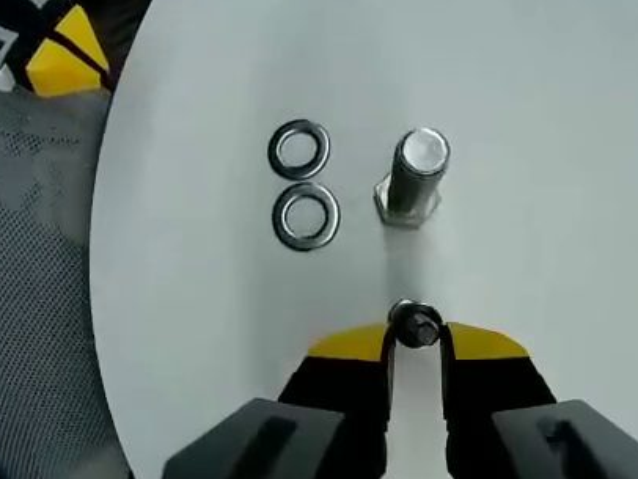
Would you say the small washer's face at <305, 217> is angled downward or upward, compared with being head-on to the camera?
Upward.
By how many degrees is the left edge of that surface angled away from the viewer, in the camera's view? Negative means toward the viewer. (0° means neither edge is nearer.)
11
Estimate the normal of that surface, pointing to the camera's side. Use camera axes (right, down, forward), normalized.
(-0.15, -0.15, -0.98)
